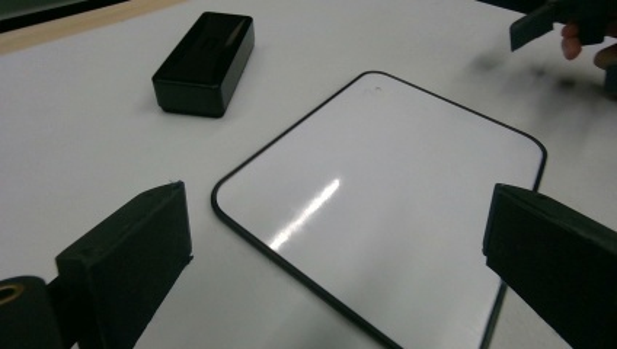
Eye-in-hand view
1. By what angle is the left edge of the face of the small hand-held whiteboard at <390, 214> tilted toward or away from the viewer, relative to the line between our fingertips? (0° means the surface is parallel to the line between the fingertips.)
Toward by 4°.
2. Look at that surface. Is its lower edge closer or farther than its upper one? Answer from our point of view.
Closer.
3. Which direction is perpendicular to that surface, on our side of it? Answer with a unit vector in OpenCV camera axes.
(0.08, -0.67, -0.74)
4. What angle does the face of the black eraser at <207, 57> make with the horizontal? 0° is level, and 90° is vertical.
2°.
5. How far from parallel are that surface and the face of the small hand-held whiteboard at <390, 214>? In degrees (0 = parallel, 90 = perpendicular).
1°.
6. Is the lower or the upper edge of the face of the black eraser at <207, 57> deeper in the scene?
Upper.
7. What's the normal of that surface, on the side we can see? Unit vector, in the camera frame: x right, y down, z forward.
(0.08, -0.65, -0.75)
